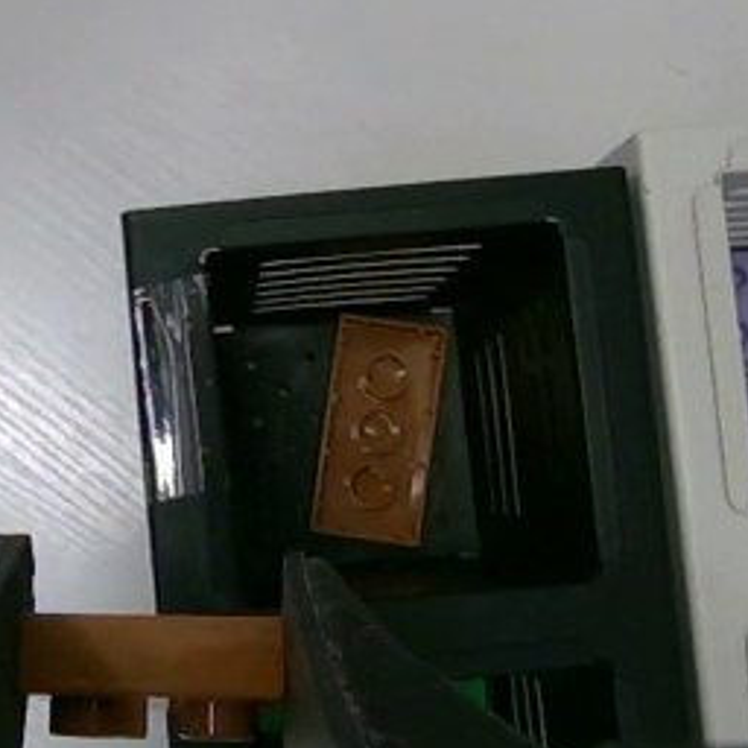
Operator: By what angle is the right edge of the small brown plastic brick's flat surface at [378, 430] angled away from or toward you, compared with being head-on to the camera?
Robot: Away by 8°.
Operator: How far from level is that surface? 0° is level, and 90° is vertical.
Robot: 1°.
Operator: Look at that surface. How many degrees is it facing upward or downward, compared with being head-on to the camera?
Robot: Up by 5°.
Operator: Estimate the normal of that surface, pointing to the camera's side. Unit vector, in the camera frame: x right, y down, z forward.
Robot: [0.14, -0.13, -0.98]
